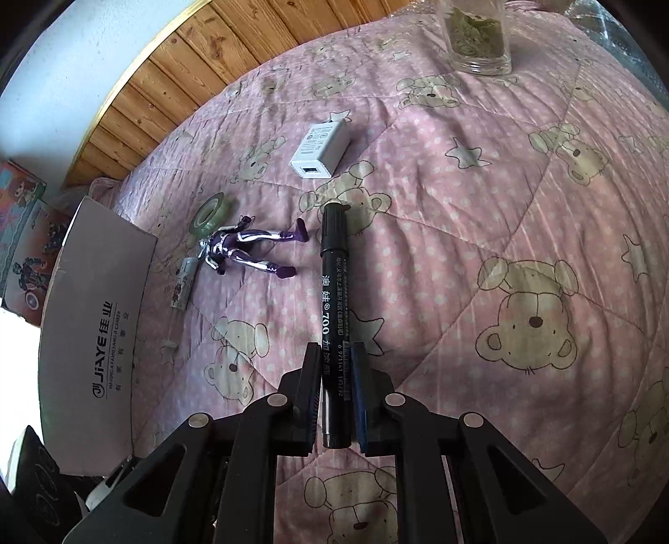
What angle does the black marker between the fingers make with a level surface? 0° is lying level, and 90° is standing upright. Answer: 2°
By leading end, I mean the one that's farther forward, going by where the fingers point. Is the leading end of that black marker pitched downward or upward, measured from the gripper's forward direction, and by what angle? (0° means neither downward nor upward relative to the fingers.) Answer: 52° up
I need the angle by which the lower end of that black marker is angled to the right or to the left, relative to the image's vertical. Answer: 1° right
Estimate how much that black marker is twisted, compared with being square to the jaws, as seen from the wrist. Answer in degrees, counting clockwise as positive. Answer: -1
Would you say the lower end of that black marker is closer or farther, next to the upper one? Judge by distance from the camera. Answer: Closer
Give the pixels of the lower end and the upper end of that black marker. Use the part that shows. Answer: (337, 449) and (333, 202)
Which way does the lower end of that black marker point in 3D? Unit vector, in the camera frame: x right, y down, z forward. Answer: x=0.02, y=0.90, z=-0.43
